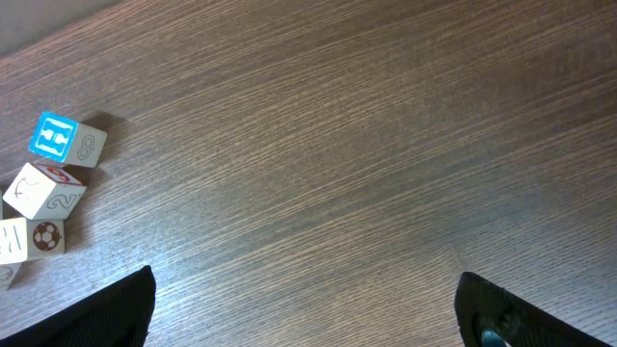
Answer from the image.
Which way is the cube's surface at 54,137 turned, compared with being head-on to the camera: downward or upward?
Up

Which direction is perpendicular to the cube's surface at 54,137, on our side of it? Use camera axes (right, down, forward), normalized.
(-0.05, -0.12, -0.99)

